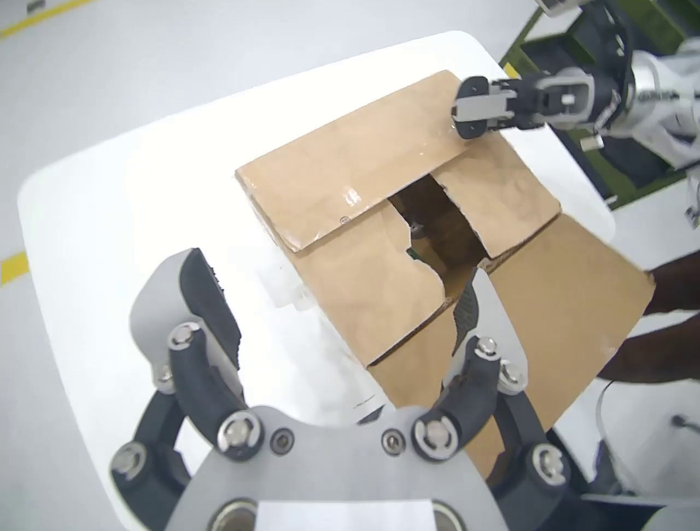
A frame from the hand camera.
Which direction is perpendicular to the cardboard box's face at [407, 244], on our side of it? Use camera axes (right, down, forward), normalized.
x=0.16, y=-0.20, z=-0.97
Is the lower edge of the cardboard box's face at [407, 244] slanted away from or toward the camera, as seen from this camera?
toward
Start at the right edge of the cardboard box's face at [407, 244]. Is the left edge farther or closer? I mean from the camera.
closer
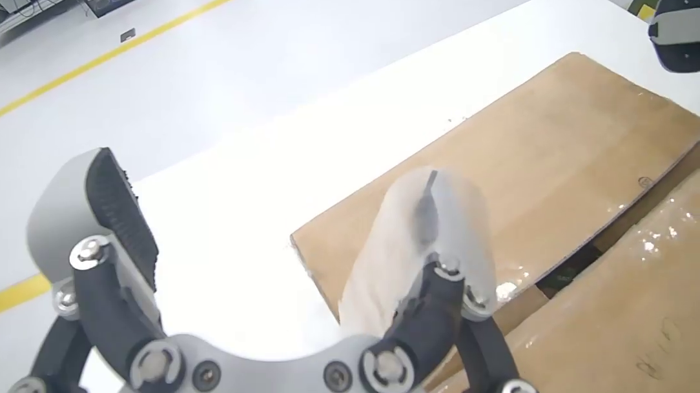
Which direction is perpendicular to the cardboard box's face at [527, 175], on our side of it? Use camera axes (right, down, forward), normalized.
x=-0.14, y=-0.52, z=-0.84
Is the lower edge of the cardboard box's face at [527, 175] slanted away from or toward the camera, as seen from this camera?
toward
